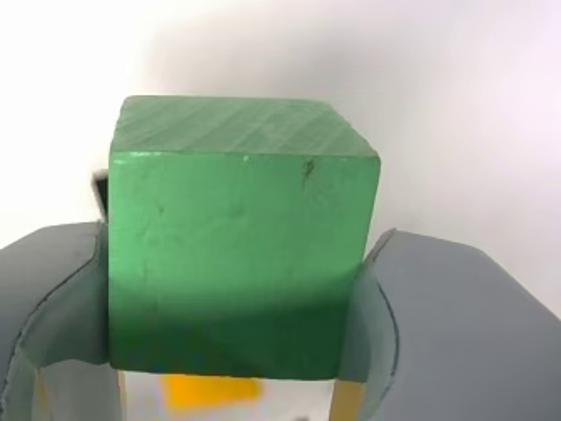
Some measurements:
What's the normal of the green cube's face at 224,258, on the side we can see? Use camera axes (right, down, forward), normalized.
(0.12, 0.31, -0.95)
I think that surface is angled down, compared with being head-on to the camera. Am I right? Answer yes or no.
Yes
